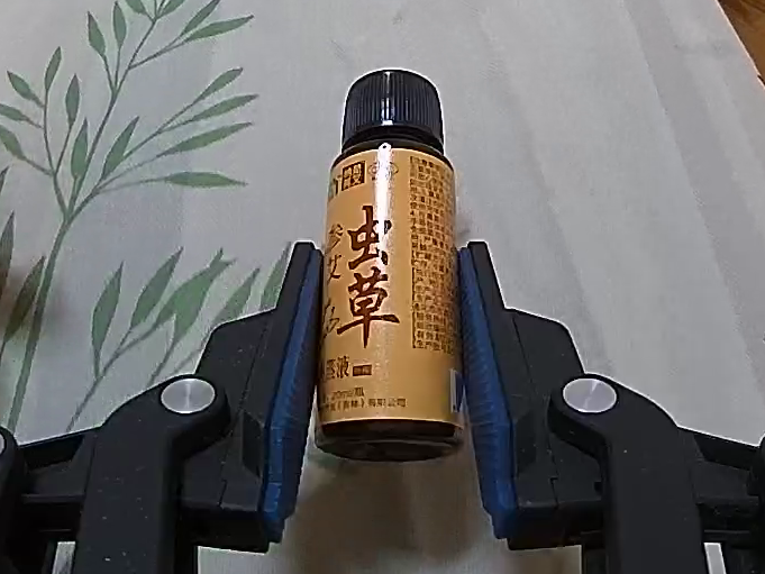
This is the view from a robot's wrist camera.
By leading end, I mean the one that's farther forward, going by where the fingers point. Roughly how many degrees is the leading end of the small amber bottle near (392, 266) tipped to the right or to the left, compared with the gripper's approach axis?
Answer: 2 deg right
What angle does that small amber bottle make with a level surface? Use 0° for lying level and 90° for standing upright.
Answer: 1 deg
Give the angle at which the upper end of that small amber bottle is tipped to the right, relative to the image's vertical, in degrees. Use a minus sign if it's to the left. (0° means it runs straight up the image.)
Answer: 2
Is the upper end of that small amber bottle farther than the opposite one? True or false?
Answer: true
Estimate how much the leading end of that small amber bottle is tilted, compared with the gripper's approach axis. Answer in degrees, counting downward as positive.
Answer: -34
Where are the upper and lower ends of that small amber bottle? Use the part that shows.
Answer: (399, 70) and (384, 460)
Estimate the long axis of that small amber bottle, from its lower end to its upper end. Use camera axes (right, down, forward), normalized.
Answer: (0.04, -0.90, 0.43)
